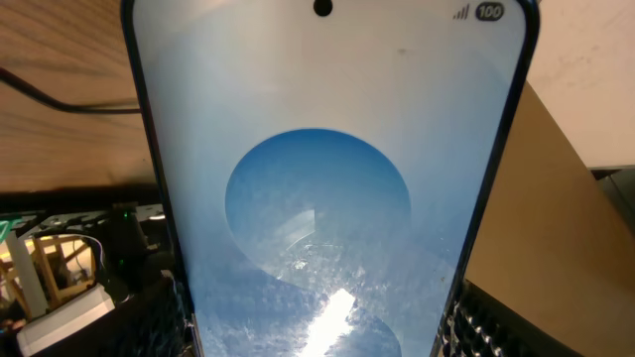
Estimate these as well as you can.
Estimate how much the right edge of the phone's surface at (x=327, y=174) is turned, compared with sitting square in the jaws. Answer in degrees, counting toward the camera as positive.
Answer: 2
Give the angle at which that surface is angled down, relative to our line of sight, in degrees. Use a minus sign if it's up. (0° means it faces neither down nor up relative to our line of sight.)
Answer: 23
